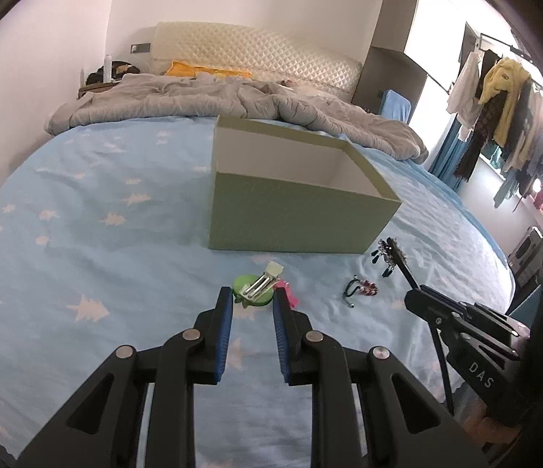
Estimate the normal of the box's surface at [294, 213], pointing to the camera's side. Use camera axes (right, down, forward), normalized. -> (0.17, 0.73, -0.67)
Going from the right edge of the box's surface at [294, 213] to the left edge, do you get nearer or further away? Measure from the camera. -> Nearer.
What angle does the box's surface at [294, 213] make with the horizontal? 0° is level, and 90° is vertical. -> 89°.
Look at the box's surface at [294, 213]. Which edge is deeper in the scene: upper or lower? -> The lower edge.
